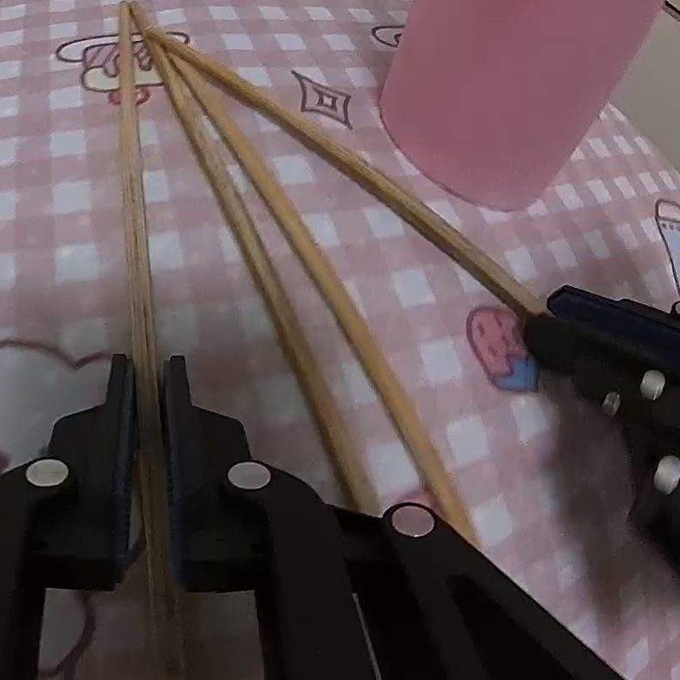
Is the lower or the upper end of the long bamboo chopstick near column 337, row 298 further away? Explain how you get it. Ends: upper column 178, row 59; lower column 470, row 548
Axis, lower to upper (right, down, forward): (-0.50, -0.84, 0.21)
Result: The upper end.
